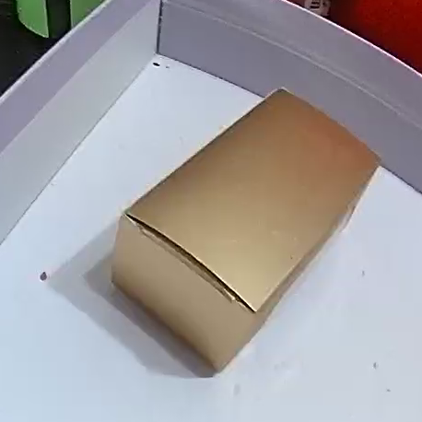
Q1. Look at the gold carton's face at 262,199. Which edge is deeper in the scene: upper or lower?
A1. Upper

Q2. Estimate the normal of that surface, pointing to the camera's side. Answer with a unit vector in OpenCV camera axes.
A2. x=0.25, y=-0.65, z=-0.72

